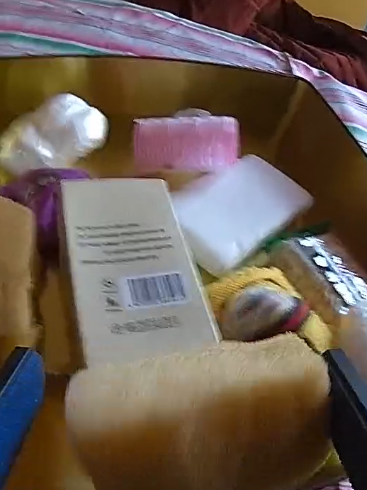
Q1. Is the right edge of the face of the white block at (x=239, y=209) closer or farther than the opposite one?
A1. Farther.

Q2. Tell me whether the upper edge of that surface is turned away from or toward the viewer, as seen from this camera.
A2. Away from the viewer.

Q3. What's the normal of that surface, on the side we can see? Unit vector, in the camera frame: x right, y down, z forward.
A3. x=0.23, y=-0.62, z=-0.75

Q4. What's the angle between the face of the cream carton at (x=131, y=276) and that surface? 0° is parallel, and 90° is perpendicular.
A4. 2 degrees.

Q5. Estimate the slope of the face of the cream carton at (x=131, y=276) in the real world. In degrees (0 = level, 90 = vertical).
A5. 3 degrees.

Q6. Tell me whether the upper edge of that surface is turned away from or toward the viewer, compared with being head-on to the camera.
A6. Away from the viewer.

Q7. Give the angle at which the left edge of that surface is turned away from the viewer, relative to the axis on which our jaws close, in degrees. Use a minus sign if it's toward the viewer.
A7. -12

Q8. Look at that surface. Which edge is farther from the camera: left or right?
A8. The right edge.

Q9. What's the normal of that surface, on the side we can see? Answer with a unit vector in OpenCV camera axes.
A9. x=0.23, y=-0.65, z=-0.73

